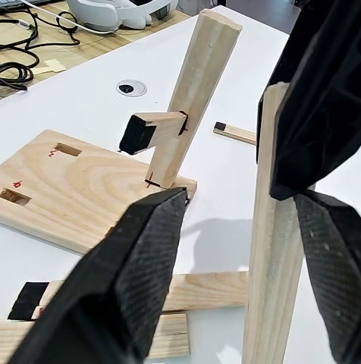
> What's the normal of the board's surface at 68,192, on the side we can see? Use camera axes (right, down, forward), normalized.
(0.04, -0.61, -0.79)
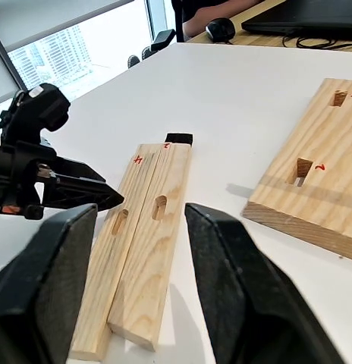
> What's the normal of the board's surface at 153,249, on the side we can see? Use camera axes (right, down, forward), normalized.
(-0.10, -0.70, -0.71)
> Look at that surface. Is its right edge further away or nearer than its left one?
nearer
